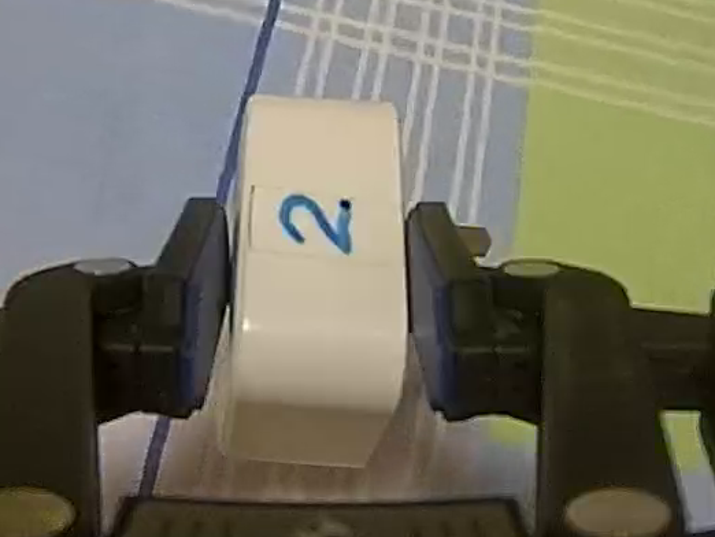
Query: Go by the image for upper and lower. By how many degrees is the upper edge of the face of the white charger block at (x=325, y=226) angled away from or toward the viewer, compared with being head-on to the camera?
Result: Away by 37°.
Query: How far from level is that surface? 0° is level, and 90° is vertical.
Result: 17°.
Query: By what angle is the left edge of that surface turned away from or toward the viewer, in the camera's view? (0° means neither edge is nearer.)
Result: Toward by 5°.
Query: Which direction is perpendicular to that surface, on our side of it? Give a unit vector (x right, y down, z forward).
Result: (0.09, -0.56, -0.82)
